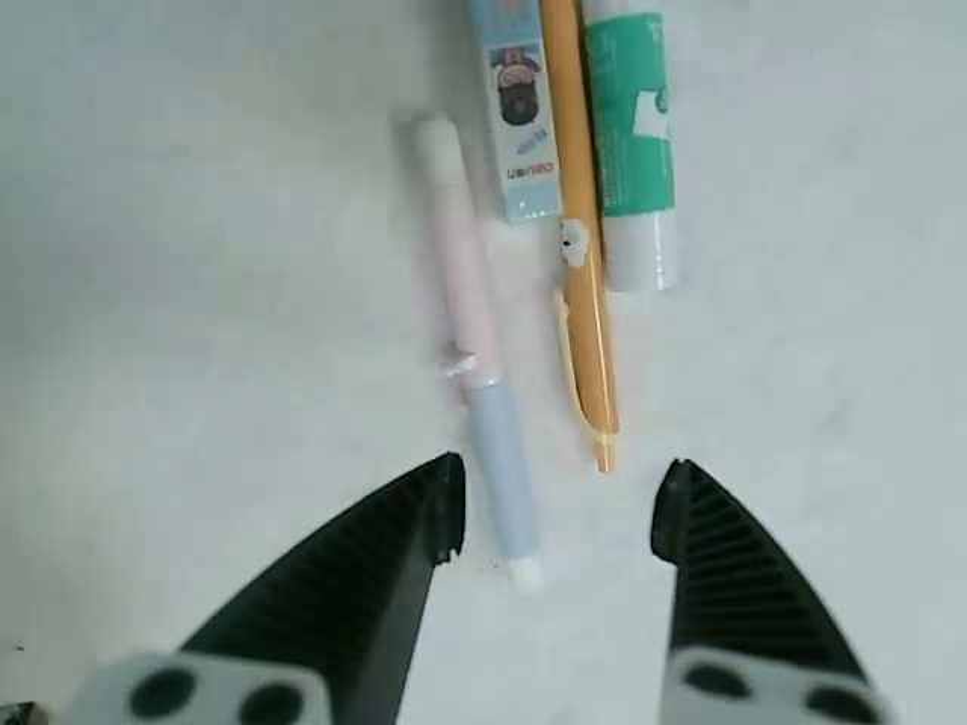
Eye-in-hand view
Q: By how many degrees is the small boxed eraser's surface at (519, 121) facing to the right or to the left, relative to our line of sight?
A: 7° right
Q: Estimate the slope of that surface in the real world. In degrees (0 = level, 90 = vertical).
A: 4°
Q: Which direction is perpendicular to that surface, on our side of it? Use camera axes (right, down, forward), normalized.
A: [0.07, 0.22, -0.97]
